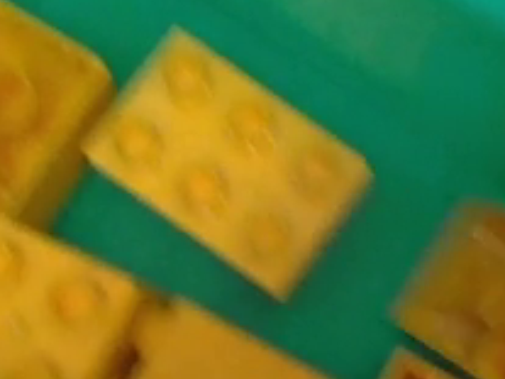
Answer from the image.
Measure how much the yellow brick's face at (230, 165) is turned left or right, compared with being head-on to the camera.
9° left

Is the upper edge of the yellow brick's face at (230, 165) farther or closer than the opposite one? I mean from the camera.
farther

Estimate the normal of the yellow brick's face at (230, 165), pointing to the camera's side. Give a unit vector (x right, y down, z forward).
[-0.13, -0.19, -0.97]

